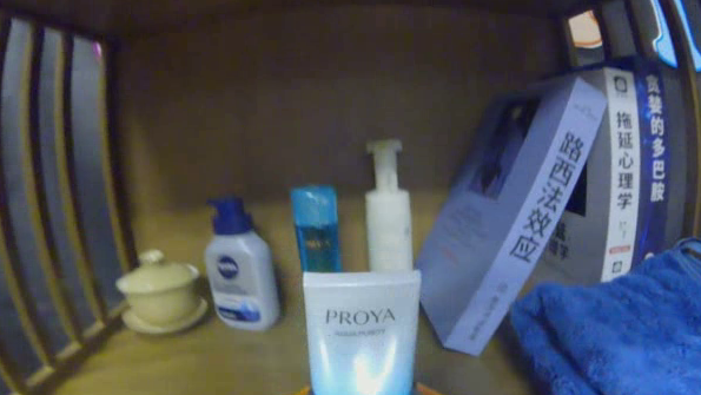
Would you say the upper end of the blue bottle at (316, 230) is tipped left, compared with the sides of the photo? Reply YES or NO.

YES

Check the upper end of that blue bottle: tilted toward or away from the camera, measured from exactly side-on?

toward

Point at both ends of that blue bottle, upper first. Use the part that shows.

(310, 186) and (323, 274)

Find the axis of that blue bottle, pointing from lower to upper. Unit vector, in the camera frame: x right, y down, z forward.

(-0.09, -0.96, -0.25)

